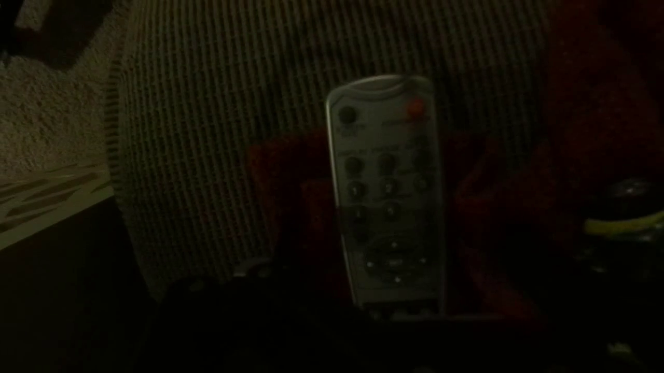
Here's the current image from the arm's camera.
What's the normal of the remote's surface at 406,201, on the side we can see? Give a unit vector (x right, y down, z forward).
(-0.12, 0.13, -0.98)
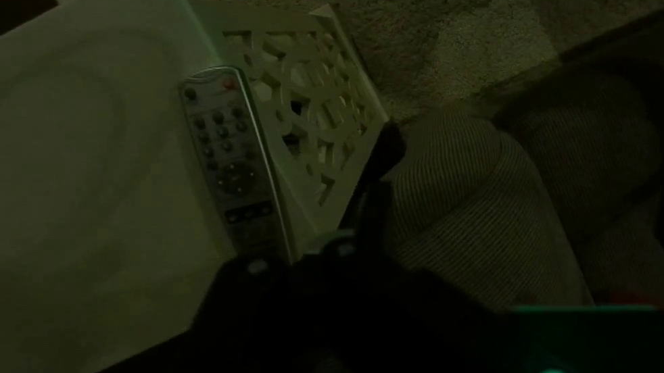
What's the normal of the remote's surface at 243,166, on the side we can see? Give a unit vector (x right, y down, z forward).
(-0.18, 0.21, -0.96)
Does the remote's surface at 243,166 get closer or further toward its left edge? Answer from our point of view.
Further.
